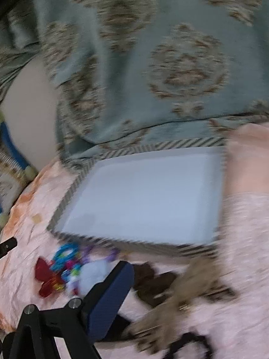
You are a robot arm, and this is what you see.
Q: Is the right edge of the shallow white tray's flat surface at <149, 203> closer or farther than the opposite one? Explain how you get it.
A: Normal (right, down, forward): x=-0.42, y=-0.72, z=-0.55
Result: Closer
